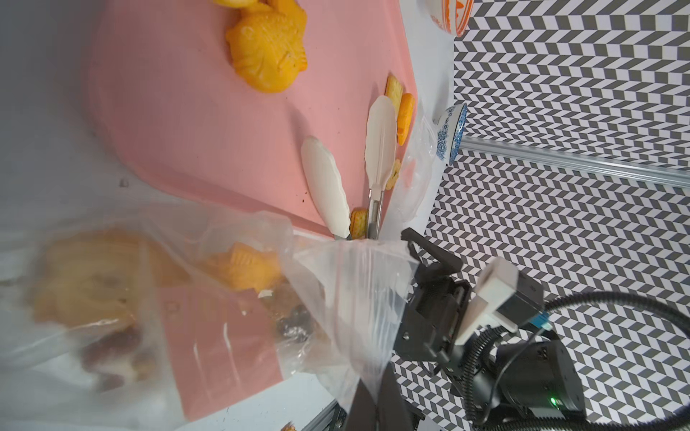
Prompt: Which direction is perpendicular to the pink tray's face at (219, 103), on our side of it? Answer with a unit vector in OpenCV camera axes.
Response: [0.86, 0.27, -0.44]

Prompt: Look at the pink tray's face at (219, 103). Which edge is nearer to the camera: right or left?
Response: left

